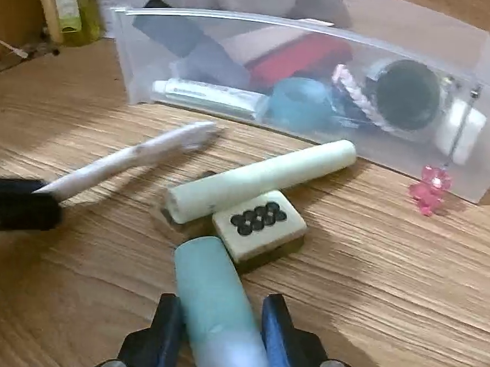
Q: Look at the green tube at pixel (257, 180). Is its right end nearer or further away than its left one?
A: Further away
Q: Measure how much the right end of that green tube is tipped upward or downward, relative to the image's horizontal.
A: Upward by 18 degrees
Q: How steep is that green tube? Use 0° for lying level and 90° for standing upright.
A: 8 degrees
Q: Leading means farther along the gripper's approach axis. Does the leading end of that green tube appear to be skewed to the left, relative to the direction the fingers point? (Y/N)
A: N
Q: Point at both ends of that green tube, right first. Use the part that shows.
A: (355, 149) and (160, 213)
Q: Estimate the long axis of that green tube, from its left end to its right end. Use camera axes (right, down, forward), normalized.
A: (0.82, -0.27, 0.50)
